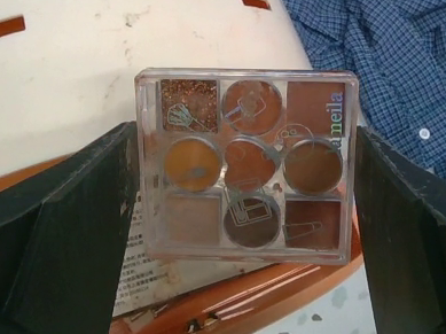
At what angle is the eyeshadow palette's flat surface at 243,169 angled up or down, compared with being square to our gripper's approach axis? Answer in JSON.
{"direction": "up", "degrees": 45}

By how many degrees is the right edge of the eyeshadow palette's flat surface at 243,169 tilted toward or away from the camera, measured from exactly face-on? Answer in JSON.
{"direction": "toward", "degrees": 5}

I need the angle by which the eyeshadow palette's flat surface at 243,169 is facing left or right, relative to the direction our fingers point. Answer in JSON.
{"direction": "left", "degrees": 3}

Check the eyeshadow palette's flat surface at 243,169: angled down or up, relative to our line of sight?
down

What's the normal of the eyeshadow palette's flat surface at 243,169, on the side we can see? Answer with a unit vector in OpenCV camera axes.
[-0.12, 0.28, -0.95]

